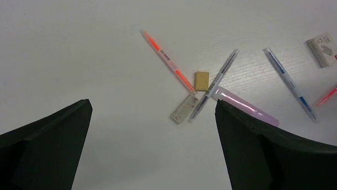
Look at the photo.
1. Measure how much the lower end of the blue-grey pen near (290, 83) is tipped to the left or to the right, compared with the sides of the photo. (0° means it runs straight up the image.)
35 degrees right
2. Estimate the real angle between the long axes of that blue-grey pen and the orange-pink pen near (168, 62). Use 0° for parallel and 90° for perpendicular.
8 degrees
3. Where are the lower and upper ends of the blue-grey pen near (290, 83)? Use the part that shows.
(317, 122) and (265, 48)
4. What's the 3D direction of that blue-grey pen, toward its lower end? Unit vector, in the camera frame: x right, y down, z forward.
[0.52, 0.85, -0.05]
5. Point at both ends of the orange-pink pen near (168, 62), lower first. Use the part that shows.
(195, 94) and (141, 30)
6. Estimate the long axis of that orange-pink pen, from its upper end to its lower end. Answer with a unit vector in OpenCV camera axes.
[0.63, 0.77, -0.06]
